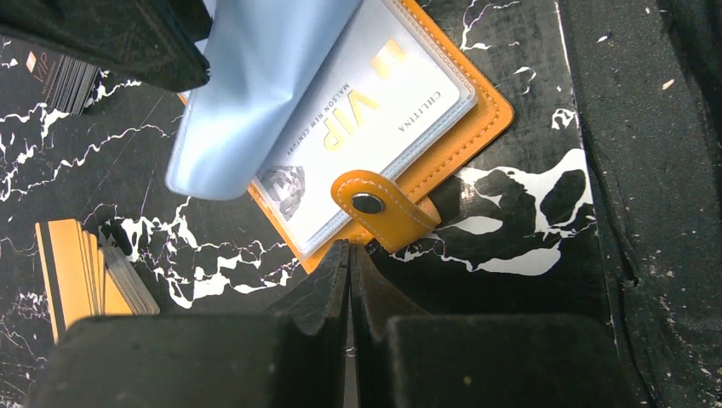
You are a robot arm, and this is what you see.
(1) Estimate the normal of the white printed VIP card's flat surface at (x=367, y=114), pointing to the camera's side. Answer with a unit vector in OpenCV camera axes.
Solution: x=-0.44, y=0.13, z=-0.89
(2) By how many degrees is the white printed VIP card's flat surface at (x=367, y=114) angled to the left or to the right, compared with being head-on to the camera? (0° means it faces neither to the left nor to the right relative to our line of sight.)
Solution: 25 degrees to the left
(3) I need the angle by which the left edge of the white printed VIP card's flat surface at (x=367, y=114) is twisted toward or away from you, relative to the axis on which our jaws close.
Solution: 27 degrees away from me
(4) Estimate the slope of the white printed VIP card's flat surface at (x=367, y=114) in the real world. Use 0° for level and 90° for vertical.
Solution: 2 degrees
